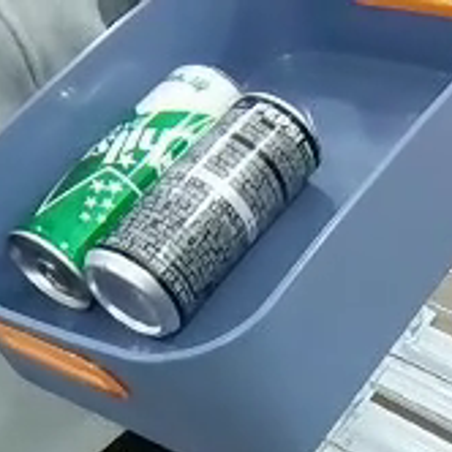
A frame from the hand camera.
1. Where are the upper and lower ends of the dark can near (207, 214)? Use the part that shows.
(303, 115) and (114, 317)
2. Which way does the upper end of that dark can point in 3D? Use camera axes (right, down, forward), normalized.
[0.58, -0.65, 0.48]
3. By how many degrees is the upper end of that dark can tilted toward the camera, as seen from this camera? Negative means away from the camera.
-29
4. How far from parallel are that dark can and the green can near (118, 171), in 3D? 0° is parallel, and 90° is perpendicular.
6 degrees.
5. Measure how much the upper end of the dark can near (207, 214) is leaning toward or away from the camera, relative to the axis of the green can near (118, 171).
Away by 6 degrees.
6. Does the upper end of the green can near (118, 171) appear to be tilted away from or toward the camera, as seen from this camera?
Away.
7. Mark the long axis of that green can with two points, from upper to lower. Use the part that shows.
(218, 69) and (23, 277)
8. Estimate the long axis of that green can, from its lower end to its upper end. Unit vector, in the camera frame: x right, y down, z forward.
[0.60, -0.70, 0.39]
